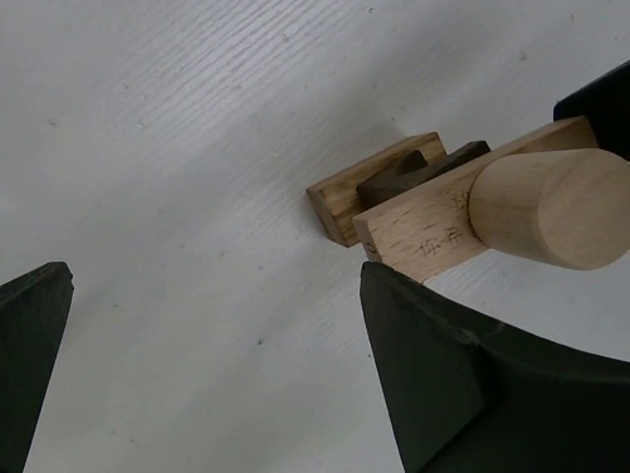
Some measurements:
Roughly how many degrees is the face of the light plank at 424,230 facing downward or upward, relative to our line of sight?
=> Down by 6°.
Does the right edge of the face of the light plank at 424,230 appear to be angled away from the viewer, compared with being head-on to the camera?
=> Yes.
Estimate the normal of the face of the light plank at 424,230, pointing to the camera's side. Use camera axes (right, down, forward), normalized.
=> [0.21, 0.10, -0.97]
